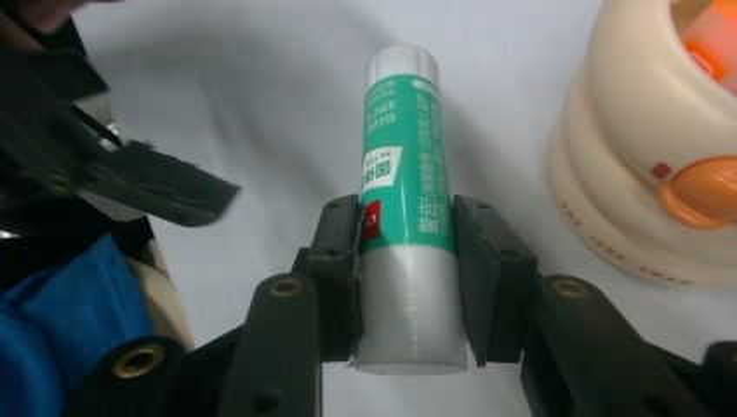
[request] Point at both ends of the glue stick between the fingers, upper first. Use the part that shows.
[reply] <398, 45> and <416, 374>
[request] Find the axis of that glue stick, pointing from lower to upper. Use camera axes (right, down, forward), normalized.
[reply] (0.00, -0.90, 0.43)
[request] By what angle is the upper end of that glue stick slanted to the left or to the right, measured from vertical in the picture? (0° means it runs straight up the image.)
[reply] 3 degrees left
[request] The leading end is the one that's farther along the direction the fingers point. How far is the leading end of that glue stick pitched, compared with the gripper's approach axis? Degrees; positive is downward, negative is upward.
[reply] -47
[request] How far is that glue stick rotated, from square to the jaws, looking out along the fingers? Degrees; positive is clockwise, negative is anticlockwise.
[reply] 0
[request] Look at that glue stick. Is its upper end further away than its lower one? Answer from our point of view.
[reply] yes
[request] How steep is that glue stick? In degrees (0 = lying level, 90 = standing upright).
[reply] 5 degrees
